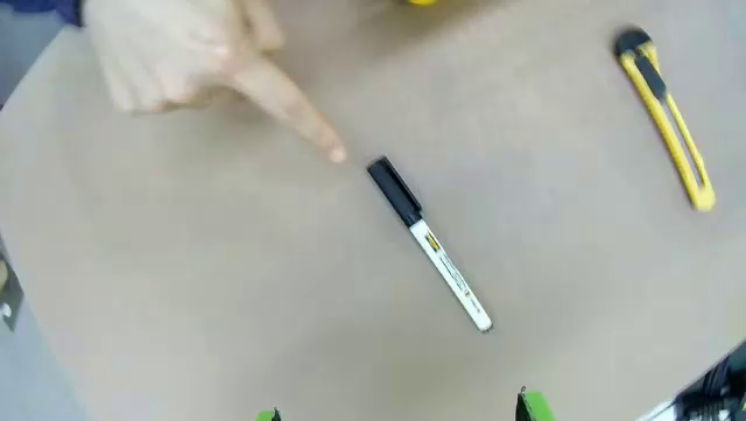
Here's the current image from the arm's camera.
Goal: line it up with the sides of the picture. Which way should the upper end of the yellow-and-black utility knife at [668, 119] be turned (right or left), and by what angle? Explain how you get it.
Ends: upper [620, 32]; lower [706, 210]
Result: Turn it 26° right
